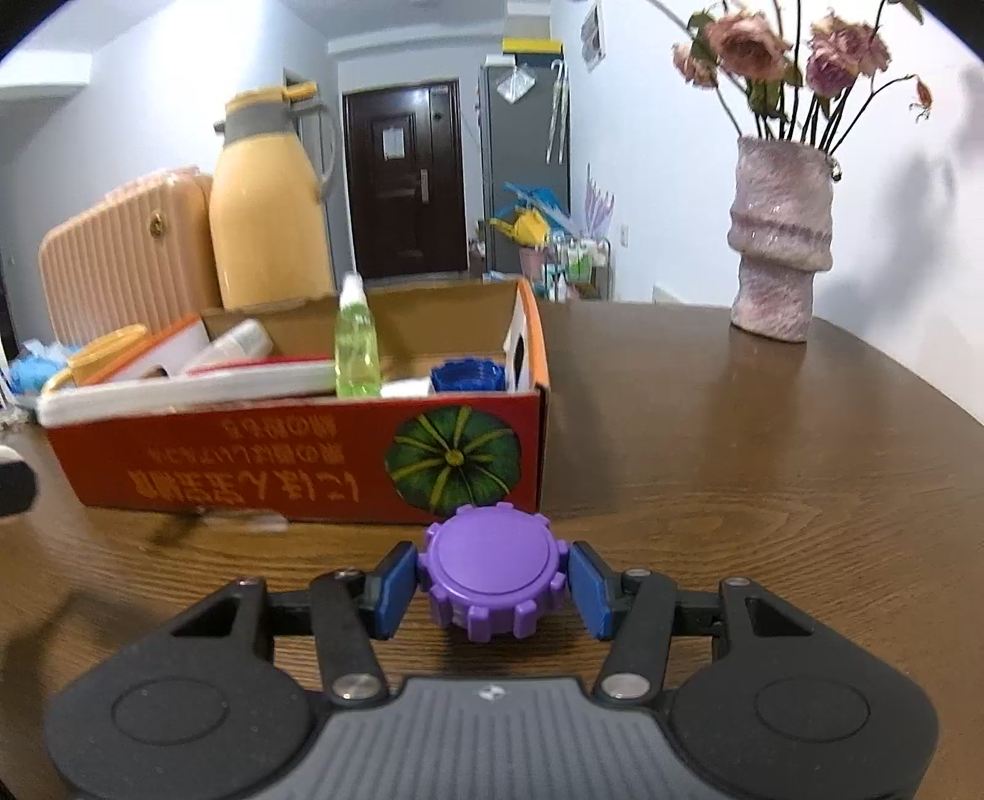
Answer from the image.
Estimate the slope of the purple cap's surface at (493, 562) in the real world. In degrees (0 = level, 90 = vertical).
8 degrees
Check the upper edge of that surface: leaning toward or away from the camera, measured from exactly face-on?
away
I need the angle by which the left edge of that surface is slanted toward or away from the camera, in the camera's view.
0 degrees
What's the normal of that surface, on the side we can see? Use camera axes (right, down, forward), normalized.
(0.00, -0.82, -0.57)
